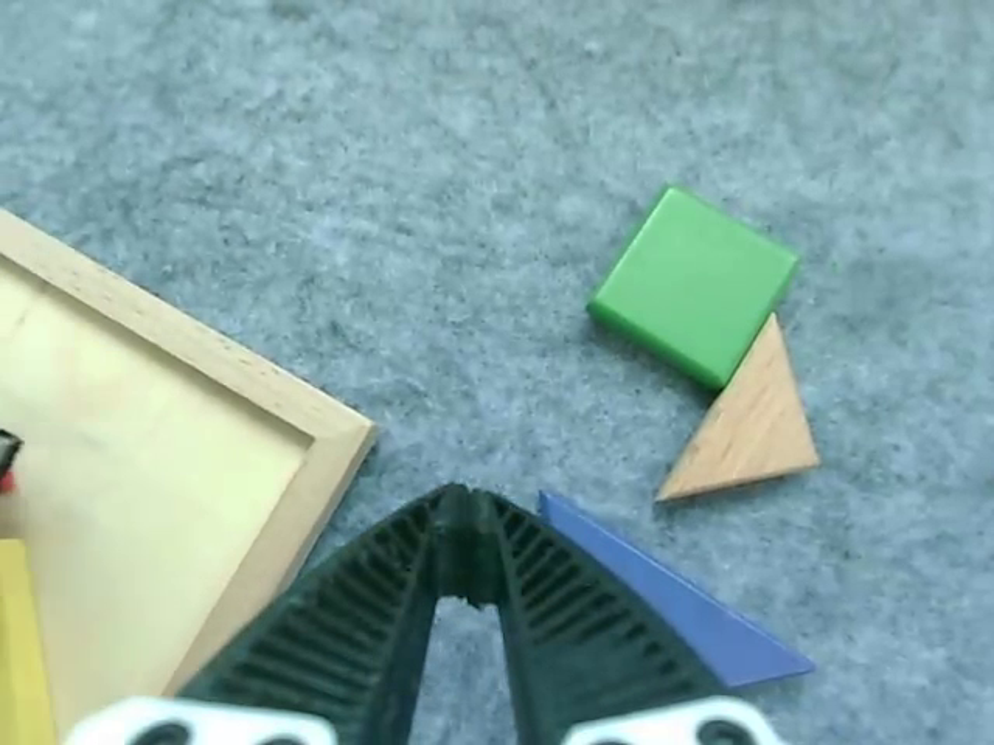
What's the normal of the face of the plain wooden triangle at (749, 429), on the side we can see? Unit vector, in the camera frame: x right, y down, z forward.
x=-0.08, y=-0.19, z=-0.98

